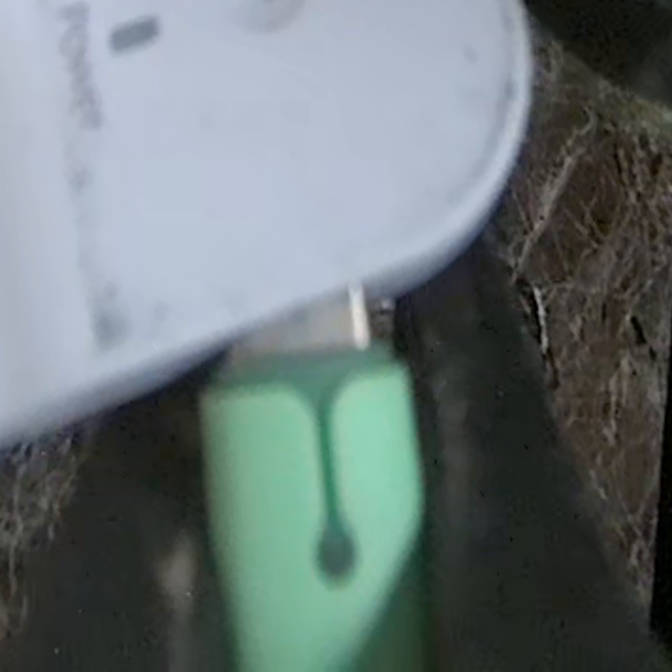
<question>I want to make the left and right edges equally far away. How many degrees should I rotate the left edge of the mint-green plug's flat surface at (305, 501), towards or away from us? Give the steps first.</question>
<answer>Normal (right, down, forward): x=0.05, y=-0.02, z=-1.00
Result: turn it away from us by 2 degrees</answer>
